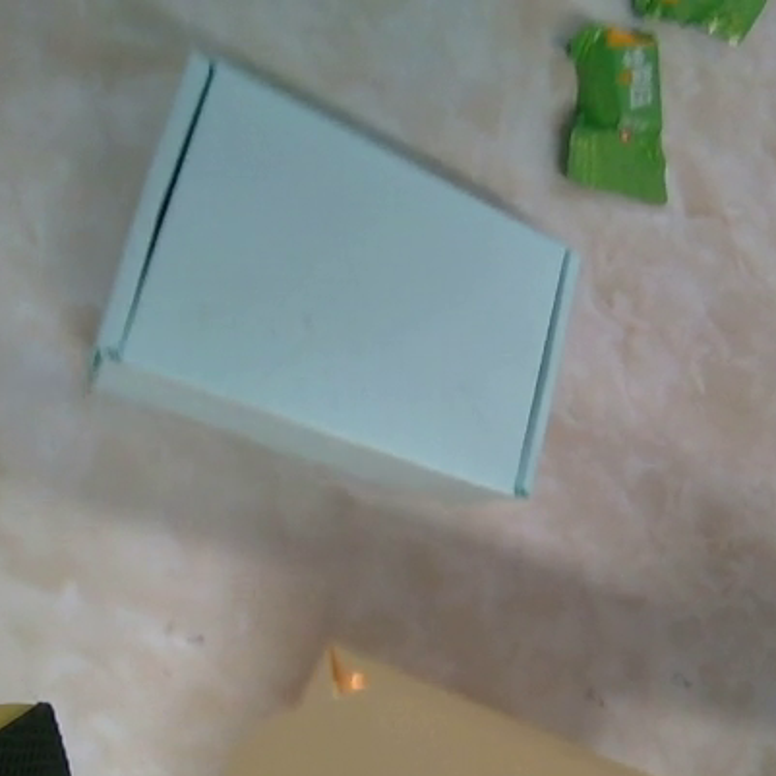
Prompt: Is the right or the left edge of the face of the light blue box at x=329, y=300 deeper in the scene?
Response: The right edge.

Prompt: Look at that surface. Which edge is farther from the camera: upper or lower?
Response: The upper edge.

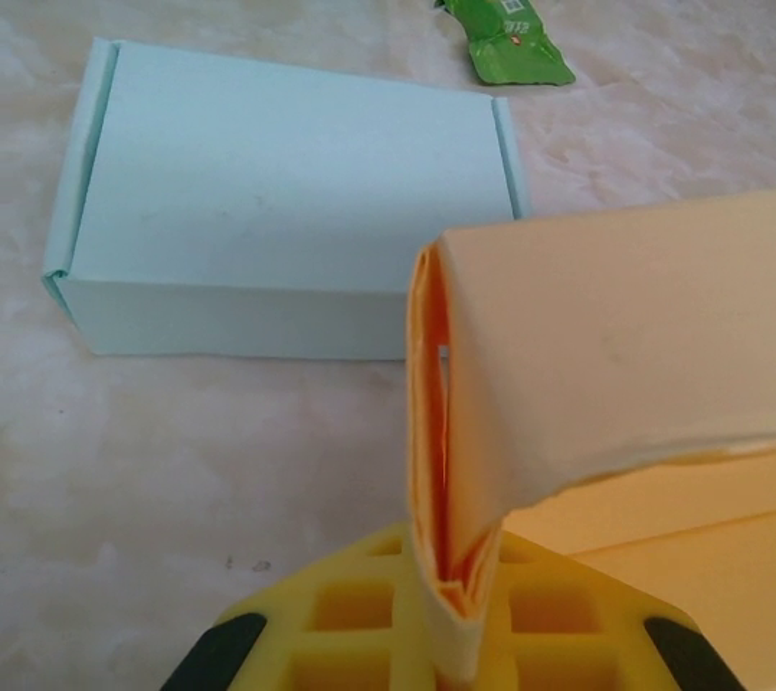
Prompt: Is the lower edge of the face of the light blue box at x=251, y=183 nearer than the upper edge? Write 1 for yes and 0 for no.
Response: 1

